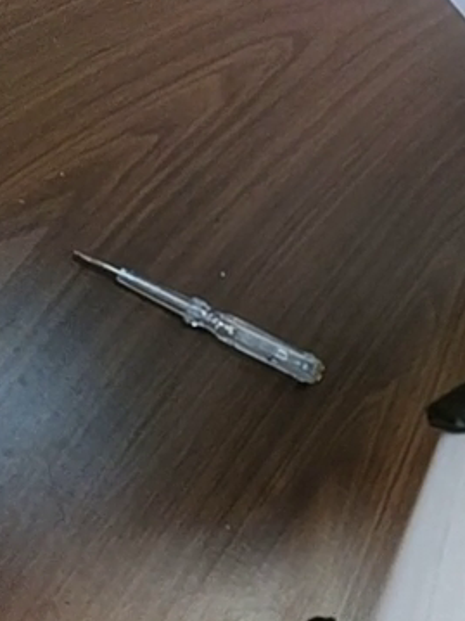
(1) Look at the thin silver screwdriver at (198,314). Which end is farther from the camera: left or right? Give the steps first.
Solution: Ends: left (74,251); right (322,375)
Axis, right to left (right, down, forward): x=-0.88, y=-0.44, z=-0.20
Result: the right end
